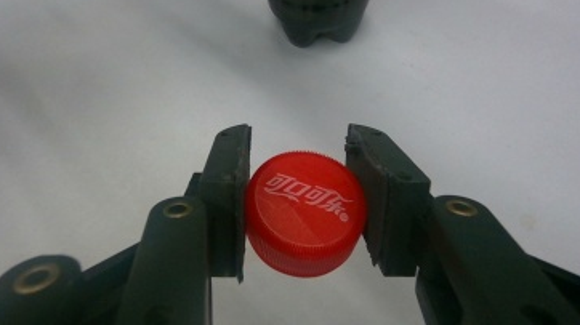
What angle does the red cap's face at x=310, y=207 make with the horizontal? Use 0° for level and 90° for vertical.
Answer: 13°
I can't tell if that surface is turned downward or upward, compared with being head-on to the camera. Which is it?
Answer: Up
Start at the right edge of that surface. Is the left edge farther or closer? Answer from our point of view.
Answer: Closer
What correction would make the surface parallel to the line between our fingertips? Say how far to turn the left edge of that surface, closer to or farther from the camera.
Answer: Turn it 3° farther from the camera
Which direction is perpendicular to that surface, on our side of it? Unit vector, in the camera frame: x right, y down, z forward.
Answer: [0.12, -0.52, -0.84]
